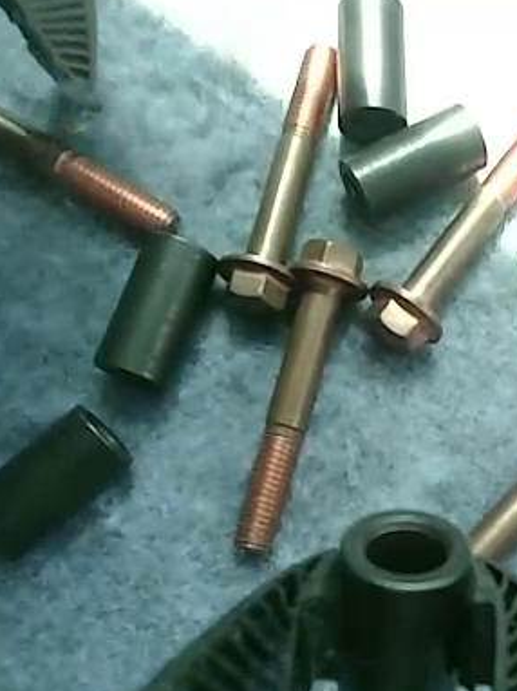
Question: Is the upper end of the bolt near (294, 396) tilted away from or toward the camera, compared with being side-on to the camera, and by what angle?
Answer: Away from the camera by 8°

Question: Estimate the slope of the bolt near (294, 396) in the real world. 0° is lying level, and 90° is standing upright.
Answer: 4°

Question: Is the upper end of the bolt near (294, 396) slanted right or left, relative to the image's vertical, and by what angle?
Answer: Right by 16°

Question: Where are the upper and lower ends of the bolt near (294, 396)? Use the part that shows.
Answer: (339, 242) and (248, 551)

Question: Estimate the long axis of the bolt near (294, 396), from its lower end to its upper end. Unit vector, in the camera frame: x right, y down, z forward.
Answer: [0.29, -0.94, 0.18]

